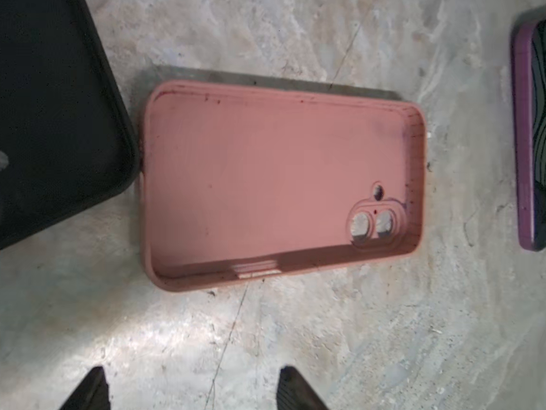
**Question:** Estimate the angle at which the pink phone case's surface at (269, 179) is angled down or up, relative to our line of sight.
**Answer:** down by 4°

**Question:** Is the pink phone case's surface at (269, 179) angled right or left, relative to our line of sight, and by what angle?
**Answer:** right by 36°

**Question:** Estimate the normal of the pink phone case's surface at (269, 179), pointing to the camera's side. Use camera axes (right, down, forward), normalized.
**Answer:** x=0.59, y=0.11, z=-0.80

